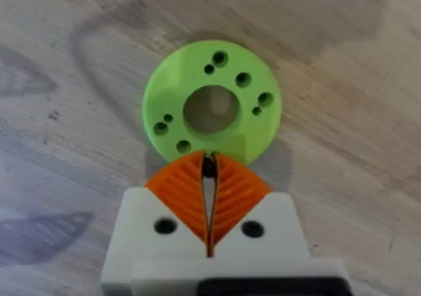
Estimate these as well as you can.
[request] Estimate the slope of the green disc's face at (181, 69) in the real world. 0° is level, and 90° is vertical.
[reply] 2 degrees.
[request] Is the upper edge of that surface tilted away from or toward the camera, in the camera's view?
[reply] Toward.
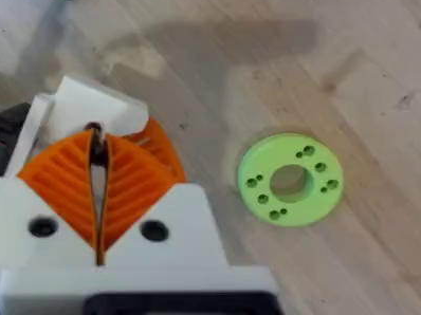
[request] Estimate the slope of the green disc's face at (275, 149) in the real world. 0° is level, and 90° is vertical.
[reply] 2 degrees.
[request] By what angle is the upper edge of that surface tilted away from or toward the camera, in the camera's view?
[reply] 18 degrees toward.
